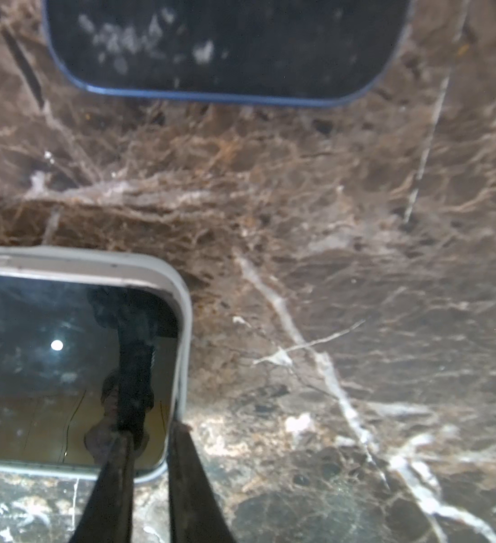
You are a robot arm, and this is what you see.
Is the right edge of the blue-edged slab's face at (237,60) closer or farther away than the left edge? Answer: Farther away.
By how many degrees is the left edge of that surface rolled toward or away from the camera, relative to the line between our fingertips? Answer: Away by 4°.
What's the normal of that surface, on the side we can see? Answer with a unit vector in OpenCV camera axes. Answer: [0.24, 0.34, -0.91]
